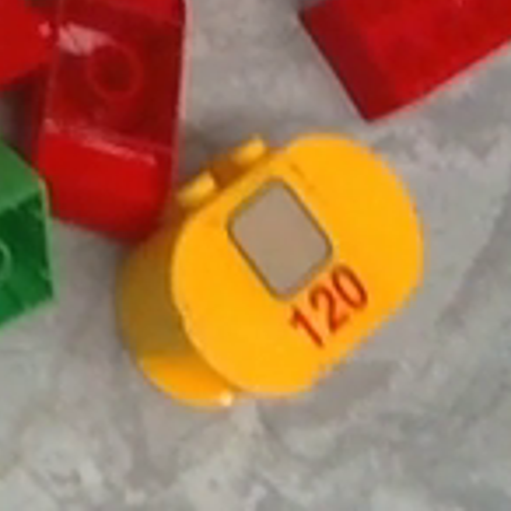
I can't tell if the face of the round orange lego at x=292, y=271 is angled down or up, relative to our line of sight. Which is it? Up.
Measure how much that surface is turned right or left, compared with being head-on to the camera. 28° right.
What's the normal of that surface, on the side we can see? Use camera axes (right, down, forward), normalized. (0.44, -0.14, -0.89)
